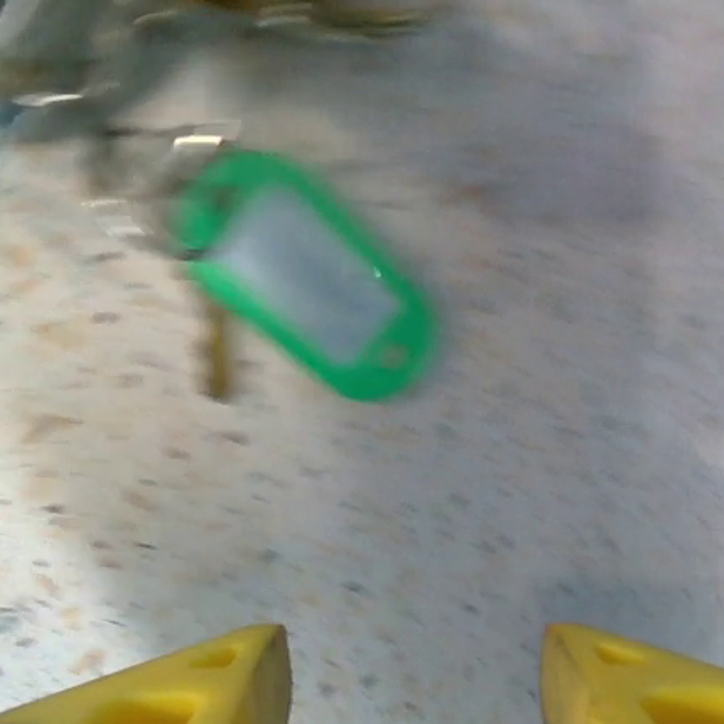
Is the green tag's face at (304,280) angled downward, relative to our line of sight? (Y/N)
Y
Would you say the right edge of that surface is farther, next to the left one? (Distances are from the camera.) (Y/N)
Y
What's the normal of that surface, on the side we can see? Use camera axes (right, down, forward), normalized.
x=0.42, y=0.34, z=-0.84
